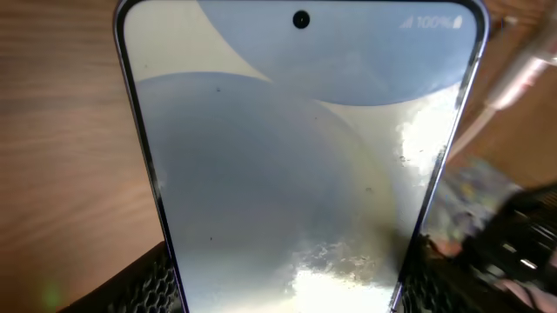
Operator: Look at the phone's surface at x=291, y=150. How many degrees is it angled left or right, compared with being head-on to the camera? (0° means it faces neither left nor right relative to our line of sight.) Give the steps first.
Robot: Normal (right, down, forward): [-0.04, 0.44, -0.90]
Result: 0 degrees
